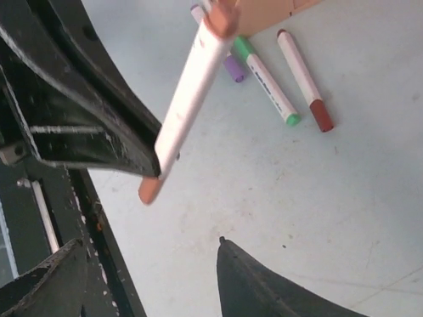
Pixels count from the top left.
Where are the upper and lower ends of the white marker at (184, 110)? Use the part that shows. (224, 3) and (148, 205)
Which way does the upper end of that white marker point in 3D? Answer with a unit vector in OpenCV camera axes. x=0.32, y=-0.60, z=-0.73
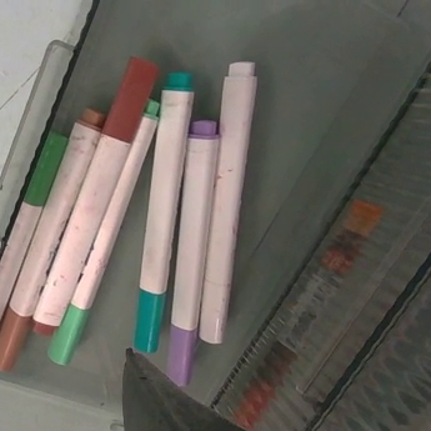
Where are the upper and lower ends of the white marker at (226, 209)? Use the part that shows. (241, 63) and (211, 343)
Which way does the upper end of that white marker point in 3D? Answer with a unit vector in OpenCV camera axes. x=0.08, y=-0.98, z=-0.18
